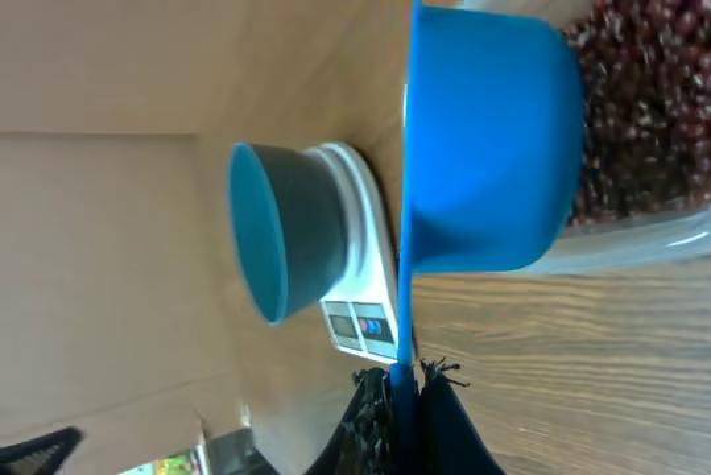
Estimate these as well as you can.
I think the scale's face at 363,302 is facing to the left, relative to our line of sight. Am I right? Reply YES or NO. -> YES
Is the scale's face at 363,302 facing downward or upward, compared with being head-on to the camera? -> down
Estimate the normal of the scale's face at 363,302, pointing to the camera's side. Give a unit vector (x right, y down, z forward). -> (-0.86, 0.24, -0.46)
